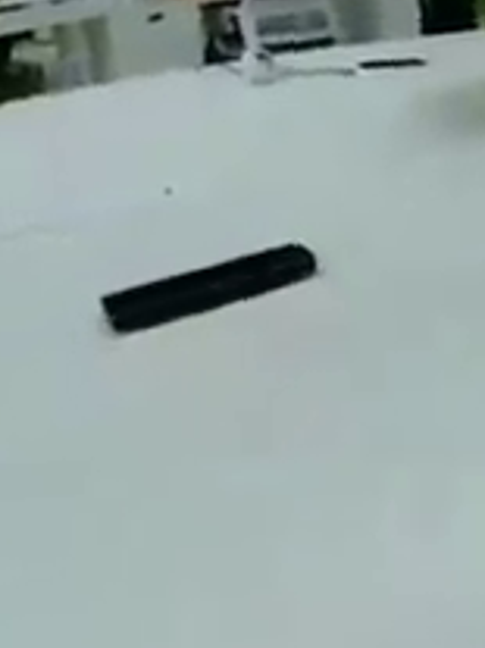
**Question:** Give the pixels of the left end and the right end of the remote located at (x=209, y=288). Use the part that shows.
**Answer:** (x=103, y=316) and (x=315, y=257)

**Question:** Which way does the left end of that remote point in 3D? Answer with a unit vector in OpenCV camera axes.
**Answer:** [-0.92, 0.28, -0.29]

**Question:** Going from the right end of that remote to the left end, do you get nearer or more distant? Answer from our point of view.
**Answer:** Nearer.

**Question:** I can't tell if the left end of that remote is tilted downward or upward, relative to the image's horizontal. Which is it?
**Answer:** Down.

